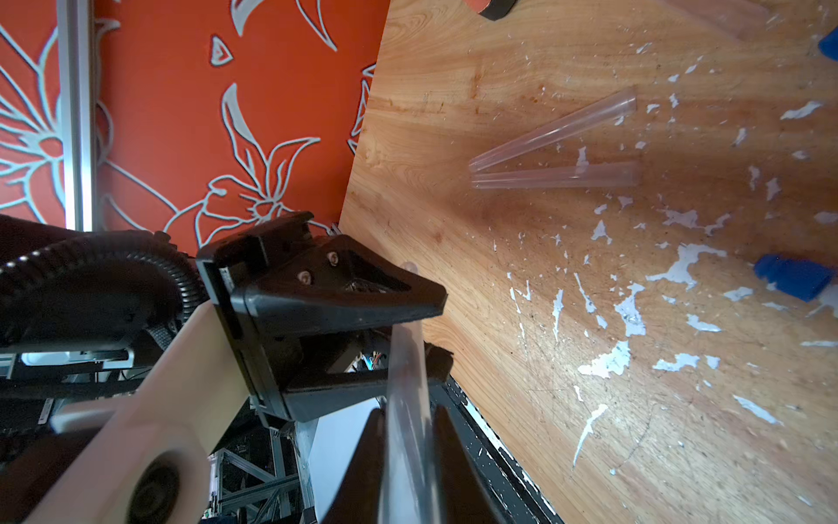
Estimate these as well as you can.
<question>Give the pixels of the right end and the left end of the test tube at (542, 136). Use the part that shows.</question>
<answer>(636, 98) and (469, 166)</answer>
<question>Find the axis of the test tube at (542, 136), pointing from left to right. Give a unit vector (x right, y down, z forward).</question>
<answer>x=0.60, y=-0.04, z=-0.80</answer>
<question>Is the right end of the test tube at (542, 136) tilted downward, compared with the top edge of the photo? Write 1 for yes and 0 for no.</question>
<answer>0</answer>
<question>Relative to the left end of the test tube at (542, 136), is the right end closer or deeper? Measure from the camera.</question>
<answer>Closer.</answer>
